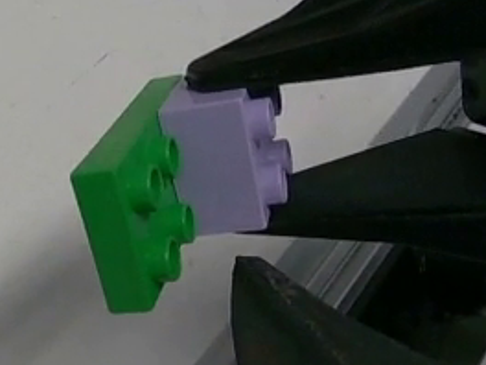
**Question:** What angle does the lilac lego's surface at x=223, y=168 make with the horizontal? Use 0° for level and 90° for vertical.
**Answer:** 58°.

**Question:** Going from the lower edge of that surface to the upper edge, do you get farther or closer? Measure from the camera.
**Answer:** Closer.

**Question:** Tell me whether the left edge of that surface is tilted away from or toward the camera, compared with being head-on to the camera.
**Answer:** Away.

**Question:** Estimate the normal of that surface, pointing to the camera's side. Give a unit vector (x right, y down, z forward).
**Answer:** x=-0.11, y=0.38, z=-0.92

